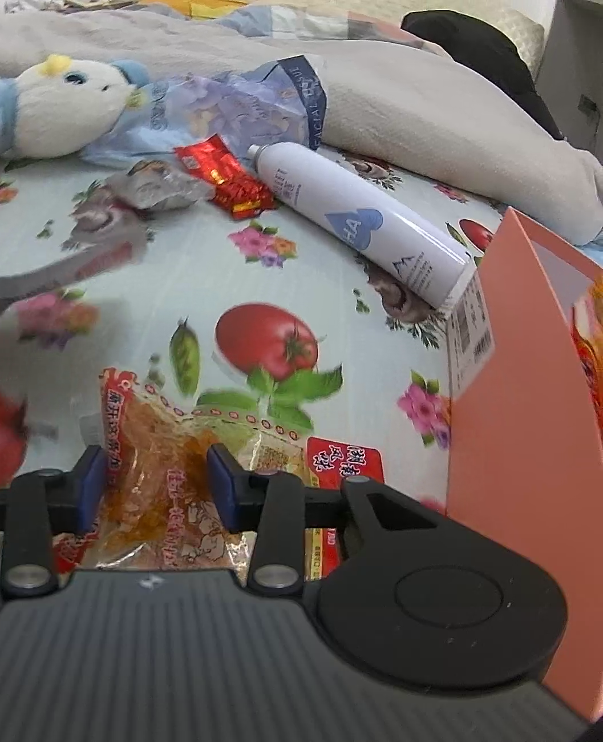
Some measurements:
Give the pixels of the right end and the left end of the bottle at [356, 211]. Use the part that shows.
[454, 286] and [250, 146]

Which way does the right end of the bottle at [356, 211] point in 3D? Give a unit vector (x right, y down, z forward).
[0.73, 0.66, -0.17]

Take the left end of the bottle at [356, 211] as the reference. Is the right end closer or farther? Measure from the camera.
closer

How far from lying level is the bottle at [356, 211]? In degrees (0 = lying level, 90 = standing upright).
2°

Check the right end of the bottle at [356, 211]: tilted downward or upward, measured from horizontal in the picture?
down

